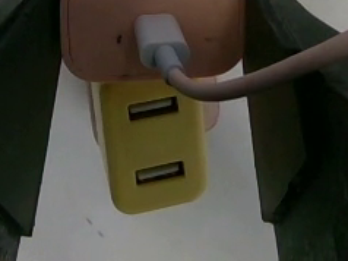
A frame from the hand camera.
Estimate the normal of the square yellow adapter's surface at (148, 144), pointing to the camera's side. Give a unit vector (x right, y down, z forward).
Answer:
x=0.20, y=0.48, z=-0.85
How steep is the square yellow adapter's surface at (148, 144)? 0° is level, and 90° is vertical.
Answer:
1 degree
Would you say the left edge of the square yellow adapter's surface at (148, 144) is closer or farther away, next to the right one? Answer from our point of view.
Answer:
Closer
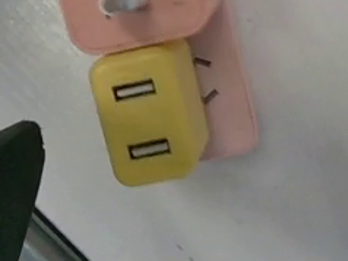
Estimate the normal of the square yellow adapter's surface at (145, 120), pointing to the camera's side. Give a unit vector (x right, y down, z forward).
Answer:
x=-0.18, y=0.26, z=-0.95
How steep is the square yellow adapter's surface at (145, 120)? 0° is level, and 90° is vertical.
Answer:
2 degrees
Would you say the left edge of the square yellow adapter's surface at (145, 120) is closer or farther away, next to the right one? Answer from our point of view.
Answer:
Farther away
